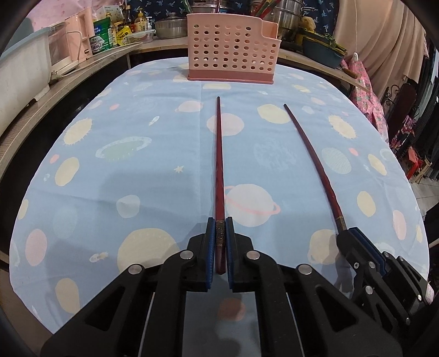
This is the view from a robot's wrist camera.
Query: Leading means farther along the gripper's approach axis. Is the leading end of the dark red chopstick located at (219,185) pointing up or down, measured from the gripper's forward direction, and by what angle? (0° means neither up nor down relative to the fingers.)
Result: 37° up
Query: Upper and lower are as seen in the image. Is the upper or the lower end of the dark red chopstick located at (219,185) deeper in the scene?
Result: the upper end
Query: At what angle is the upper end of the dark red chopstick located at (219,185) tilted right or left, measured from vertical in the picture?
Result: 1° left
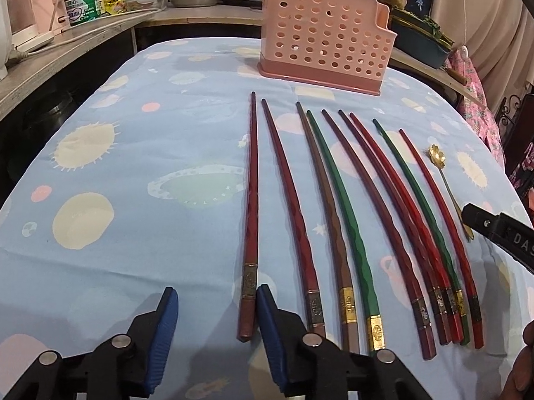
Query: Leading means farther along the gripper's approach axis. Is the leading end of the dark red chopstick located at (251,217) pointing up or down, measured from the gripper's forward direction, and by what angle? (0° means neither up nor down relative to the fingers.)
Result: 40° up
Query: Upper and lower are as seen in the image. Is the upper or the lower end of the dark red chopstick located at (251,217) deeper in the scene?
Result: the upper end
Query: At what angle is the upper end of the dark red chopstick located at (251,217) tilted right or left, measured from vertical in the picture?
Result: 2° right
